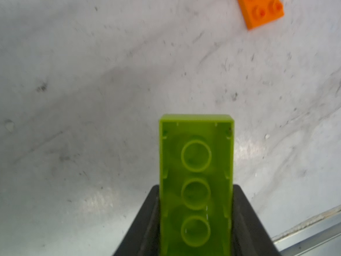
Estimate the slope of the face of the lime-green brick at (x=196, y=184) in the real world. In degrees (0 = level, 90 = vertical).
13 deg
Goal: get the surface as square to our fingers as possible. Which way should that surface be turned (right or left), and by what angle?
turn it 2 deg right
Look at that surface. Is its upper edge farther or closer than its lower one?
closer
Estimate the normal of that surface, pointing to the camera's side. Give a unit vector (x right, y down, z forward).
x=-0.11, y=0.12, z=-0.99
